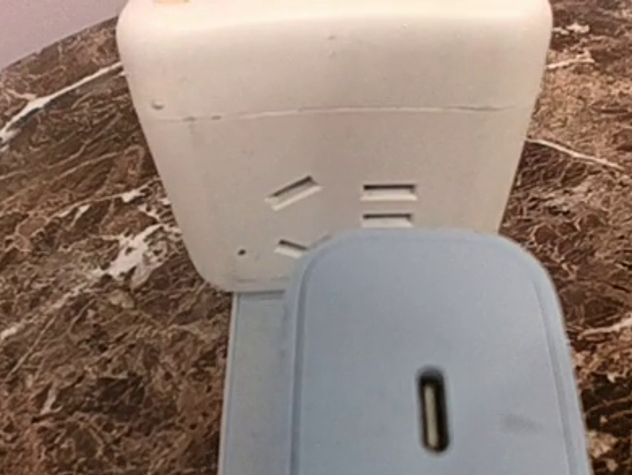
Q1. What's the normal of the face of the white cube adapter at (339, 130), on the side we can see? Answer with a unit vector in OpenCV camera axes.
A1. (-0.01, 0.73, -0.68)

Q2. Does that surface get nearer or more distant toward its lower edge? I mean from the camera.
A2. More distant.

